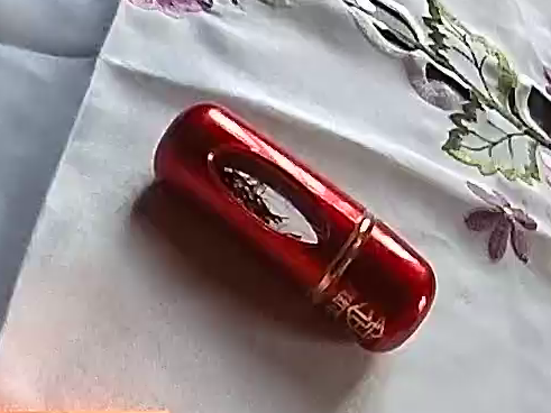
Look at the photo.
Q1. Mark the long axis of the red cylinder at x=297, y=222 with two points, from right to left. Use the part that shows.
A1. x=416, y=328 and x=171, y=125

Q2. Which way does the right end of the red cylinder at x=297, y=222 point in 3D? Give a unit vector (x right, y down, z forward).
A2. (0.78, 0.61, -0.10)

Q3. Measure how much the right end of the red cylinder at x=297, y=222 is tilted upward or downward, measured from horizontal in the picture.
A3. down by 40°

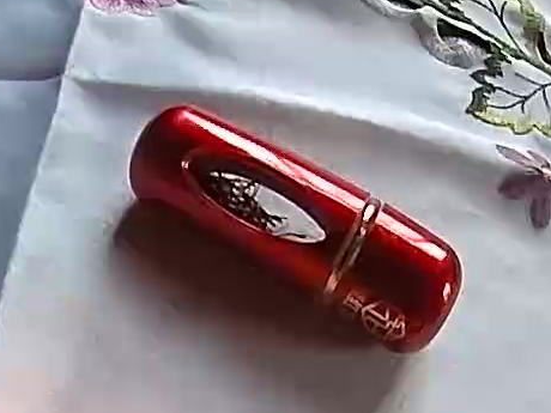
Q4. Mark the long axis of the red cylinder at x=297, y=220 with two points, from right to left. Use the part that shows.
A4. x=444, y=320 and x=142, y=131

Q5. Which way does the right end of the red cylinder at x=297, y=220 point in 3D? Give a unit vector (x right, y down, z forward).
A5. (0.85, 0.50, -0.18)

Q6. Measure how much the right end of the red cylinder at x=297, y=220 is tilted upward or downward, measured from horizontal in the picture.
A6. down by 32°

